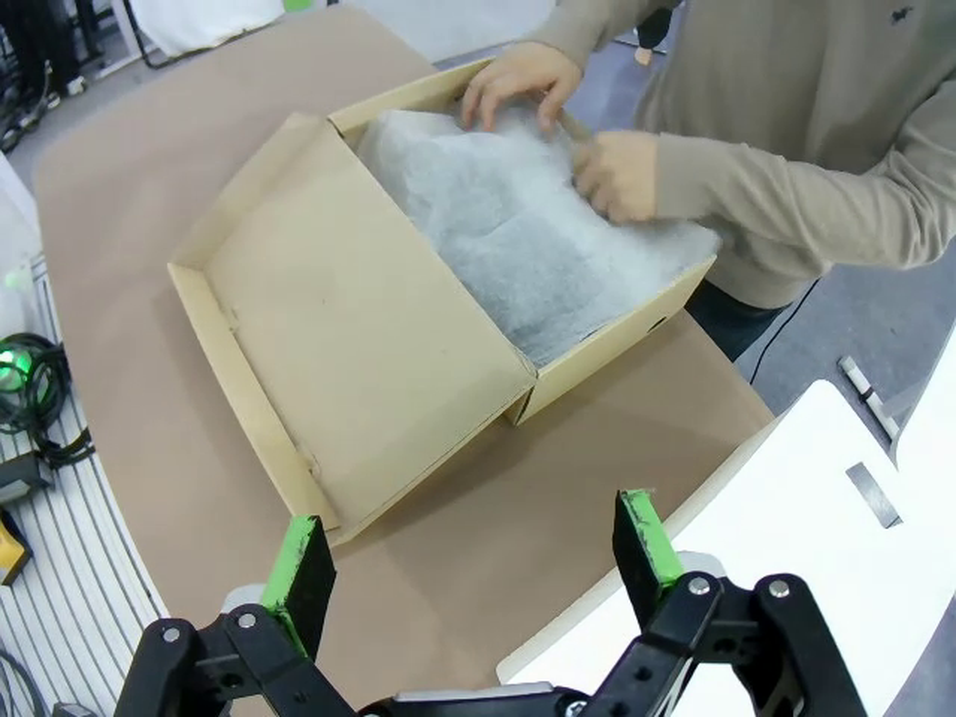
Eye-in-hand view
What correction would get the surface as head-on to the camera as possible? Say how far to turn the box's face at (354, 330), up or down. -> turn it 7° down
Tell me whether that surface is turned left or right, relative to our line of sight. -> left
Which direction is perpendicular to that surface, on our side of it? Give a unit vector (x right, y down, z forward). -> [-0.41, -0.06, -0.91]
